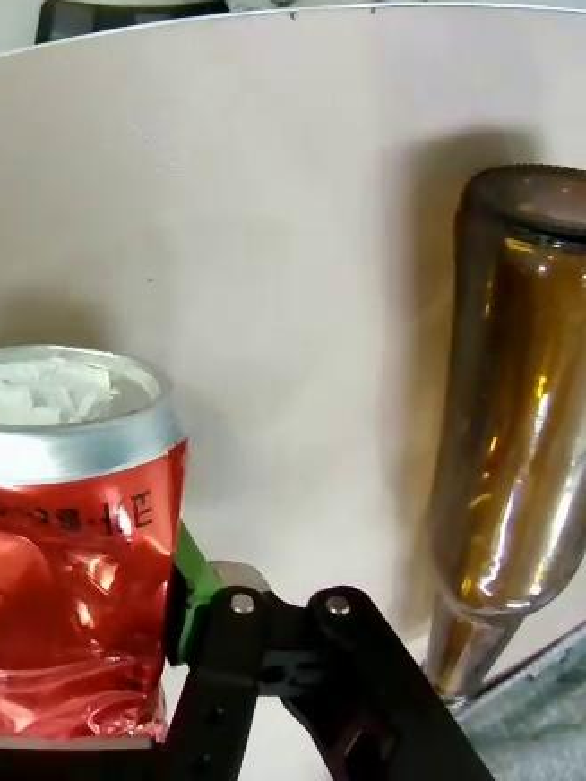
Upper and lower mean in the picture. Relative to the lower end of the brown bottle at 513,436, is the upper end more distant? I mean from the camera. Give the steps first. Ends: upper 509,167; lower 463,701
Axis, lower to upper (right, down, forward): (-0.13, -0.85, -0.50)
Result: No.
